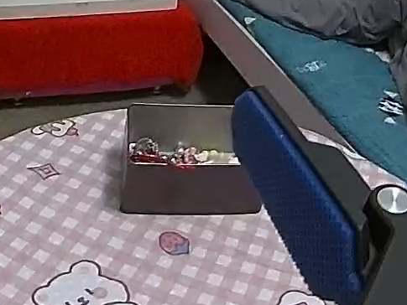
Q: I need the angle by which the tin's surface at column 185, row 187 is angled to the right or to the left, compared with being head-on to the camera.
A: 7 deg right.
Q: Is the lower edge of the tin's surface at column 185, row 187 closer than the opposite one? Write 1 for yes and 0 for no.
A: 0
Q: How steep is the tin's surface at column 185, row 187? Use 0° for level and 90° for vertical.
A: 89 deg.
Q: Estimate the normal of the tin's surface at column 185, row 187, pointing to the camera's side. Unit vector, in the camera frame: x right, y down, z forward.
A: x=0.13, y=0.65, z=-0.75
